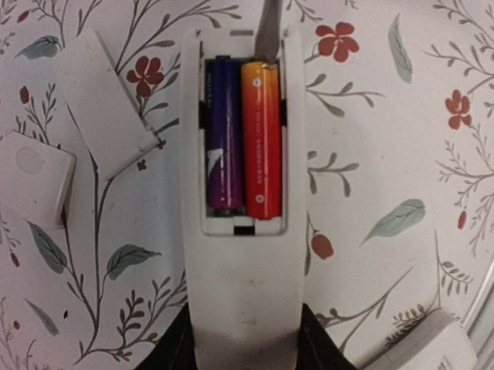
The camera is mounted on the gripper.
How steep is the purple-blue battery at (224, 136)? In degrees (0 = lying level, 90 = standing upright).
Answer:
2 deg.
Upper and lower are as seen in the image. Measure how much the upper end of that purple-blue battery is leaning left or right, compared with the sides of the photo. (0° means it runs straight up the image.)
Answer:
0 deg.
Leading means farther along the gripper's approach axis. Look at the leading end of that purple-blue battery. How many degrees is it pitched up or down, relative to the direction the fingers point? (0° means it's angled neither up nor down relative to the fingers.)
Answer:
Up by 67 deg.
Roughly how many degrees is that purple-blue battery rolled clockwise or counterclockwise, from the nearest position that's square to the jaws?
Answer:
Counterclockwise by 1 deg.
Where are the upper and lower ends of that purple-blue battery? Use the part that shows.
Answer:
(224, 57) and (225, 214)
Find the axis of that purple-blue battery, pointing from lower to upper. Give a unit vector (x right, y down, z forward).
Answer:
[-0.01, -1.00, -0.05]
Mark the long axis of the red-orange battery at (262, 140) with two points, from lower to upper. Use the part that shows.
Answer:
(265, 218) and (258, 61)
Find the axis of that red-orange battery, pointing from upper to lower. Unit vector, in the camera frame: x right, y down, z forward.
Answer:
[0.04, 1.00, 0.08]
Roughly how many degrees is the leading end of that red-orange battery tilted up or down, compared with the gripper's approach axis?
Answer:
Up by 68 deg.
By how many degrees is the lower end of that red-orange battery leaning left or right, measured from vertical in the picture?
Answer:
Right by 3 deg.
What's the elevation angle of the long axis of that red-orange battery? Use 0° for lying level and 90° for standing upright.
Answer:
1 deg.
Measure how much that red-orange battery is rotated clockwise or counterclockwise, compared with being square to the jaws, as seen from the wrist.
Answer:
Counterclockwise by 2 deg.
